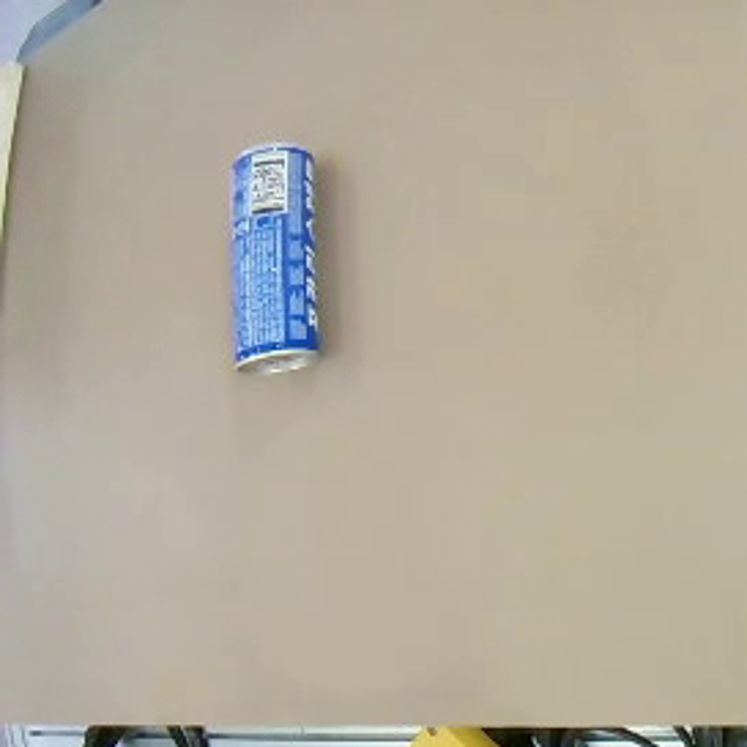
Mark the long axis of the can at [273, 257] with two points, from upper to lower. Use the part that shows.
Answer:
[278, 144] and [274, 371]
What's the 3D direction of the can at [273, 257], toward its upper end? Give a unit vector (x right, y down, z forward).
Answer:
(-0.07, -0.99, 0.13)
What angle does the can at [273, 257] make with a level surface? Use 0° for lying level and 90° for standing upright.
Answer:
0°
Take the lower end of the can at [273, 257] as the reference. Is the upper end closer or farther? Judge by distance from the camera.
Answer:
farther
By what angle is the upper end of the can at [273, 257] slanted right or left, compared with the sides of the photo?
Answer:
right by 1°
